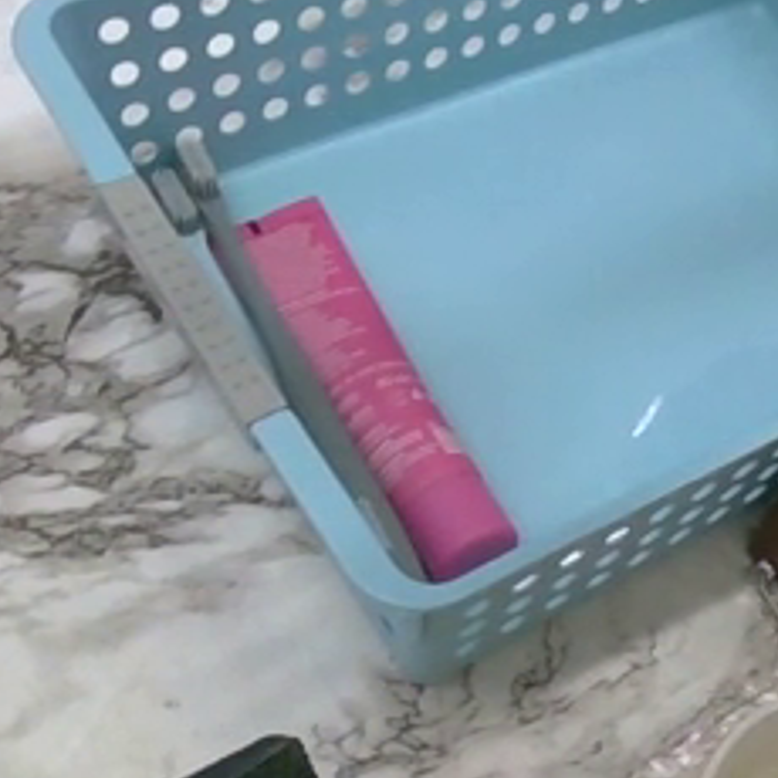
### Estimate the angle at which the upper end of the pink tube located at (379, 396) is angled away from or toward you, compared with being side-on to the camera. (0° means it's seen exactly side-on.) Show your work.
Ends: upper (267, 213); lower (483, 565)
Axis, lower to upper (right, down, forward): (-0.41, -0.69, 0.60)
Result: Away from me by 37 degrees.

